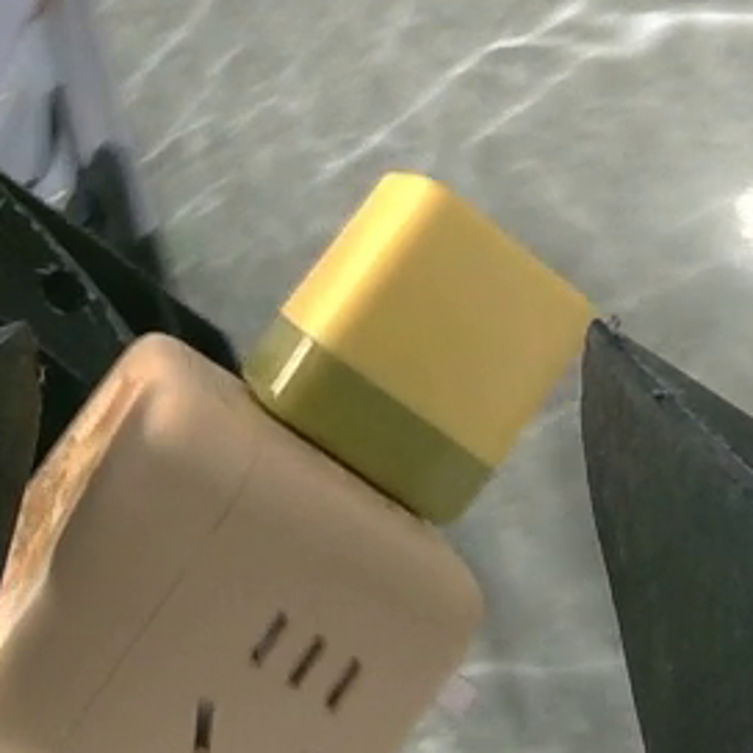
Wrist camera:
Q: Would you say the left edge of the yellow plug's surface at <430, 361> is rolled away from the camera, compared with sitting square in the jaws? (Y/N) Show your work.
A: Normal (right, down, forward): (0.36, -0.04, -0.93)
Line between the fingertips: (1.00, 0.00, 0.02)
Result: N
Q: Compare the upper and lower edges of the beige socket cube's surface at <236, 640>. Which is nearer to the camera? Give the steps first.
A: Normal (right, down, forward): (0.29, 0.17, -0.94)
Result: The upper edge.
